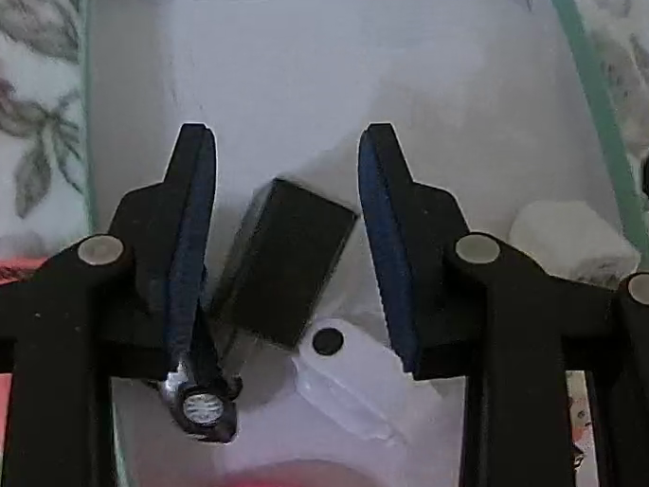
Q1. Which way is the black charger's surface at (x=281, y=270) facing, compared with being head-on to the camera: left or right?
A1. right

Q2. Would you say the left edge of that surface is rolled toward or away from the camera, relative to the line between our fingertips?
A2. toward the camera

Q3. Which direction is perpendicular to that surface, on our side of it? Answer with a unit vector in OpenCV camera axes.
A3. [0.27, -0.04, -0.96]

